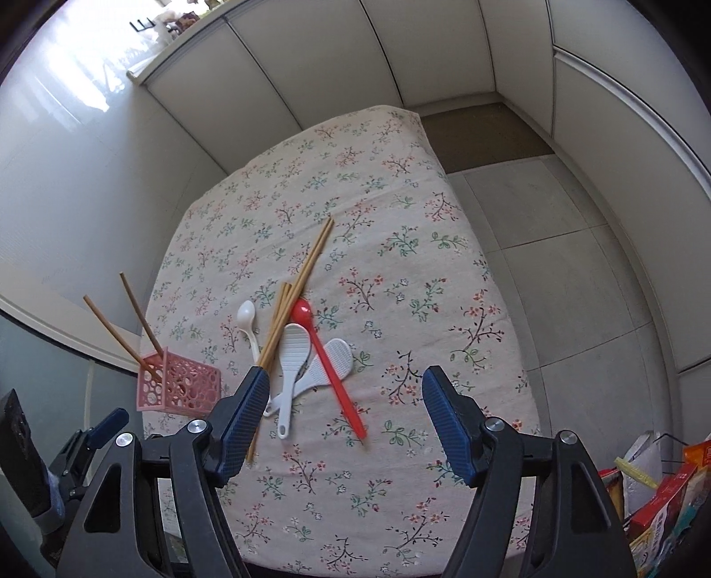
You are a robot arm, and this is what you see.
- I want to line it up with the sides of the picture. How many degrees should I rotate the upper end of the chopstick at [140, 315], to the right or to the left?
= Turn it 27 deg right.
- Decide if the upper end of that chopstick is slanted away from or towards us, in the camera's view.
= Towards.
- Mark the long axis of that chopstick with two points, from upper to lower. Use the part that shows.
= [121, 272] and [163, 356]
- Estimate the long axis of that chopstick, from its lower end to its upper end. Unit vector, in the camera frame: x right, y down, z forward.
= x=0.10, y=-0.78, z=-0.61
